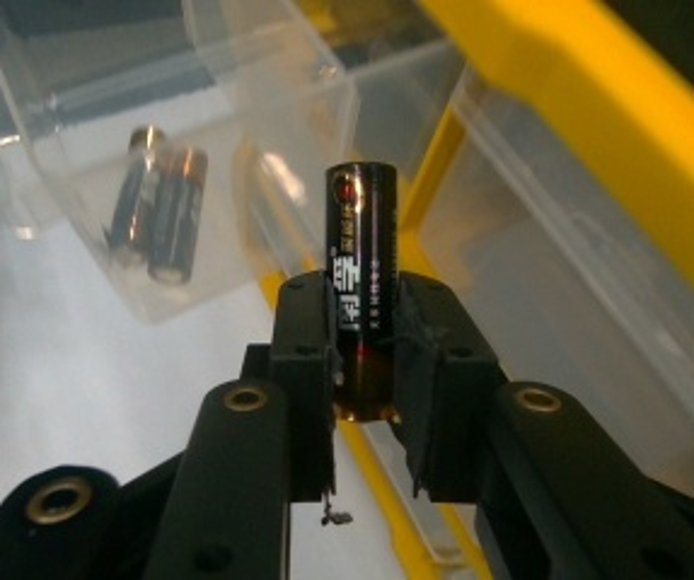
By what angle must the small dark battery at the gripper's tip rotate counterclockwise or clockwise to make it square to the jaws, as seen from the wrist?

turn it 4 degrees CW

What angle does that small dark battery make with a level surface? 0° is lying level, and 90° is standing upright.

29 degrees

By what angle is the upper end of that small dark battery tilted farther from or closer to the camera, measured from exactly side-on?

4 degrees closer

